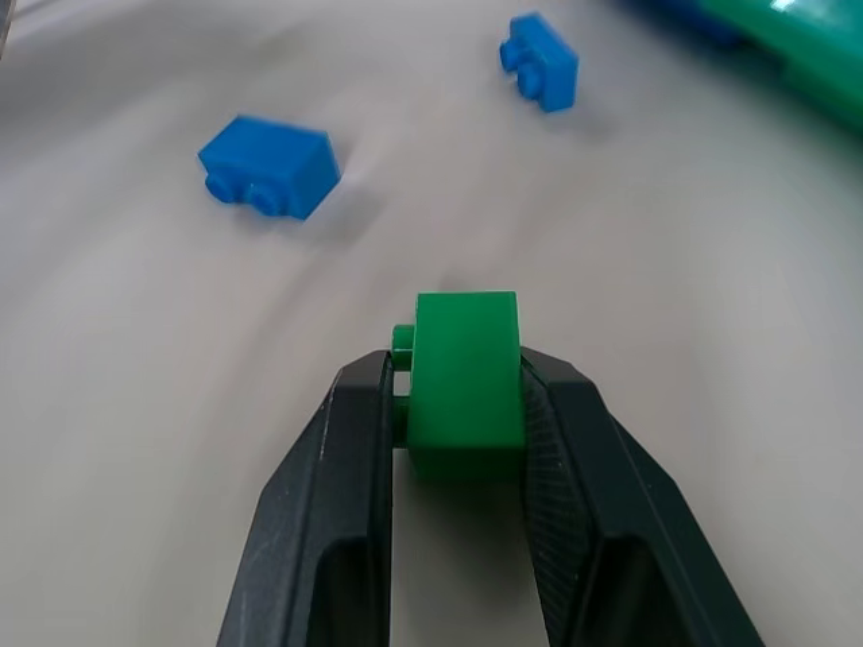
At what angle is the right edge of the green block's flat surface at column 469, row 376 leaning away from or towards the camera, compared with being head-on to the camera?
4° towards.
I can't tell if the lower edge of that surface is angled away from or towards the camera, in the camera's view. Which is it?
Towards.
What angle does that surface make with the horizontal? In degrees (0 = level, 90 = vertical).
2°.
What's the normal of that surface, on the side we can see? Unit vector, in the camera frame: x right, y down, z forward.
(-0.13, -0.57, -0.81)
